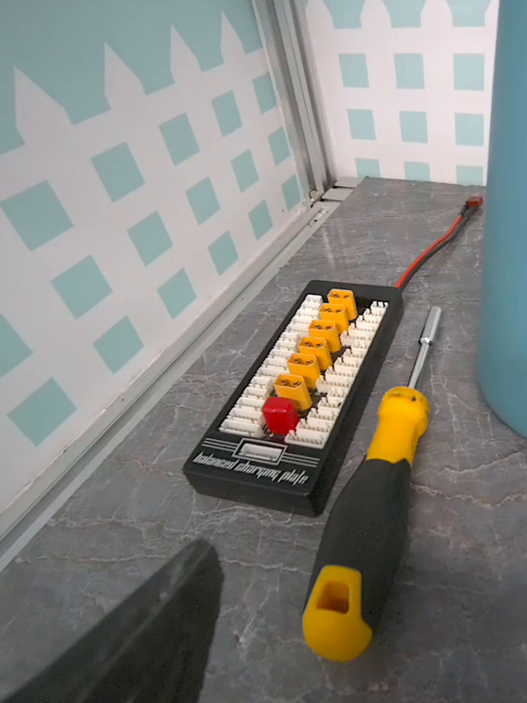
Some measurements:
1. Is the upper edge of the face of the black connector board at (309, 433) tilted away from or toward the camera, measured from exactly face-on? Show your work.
Normal (right, down, forward): (-0.28, -0.72, -0.63)
Result: Away.
